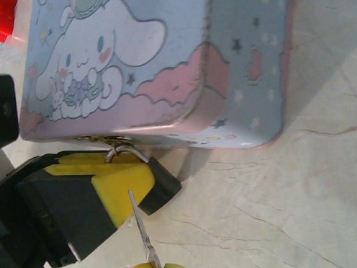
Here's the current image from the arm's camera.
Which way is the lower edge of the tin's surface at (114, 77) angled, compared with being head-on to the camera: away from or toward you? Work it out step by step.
Normal (right, down, forward): x=-0.65, y=-0.16, z=-0.74
Result: toward me
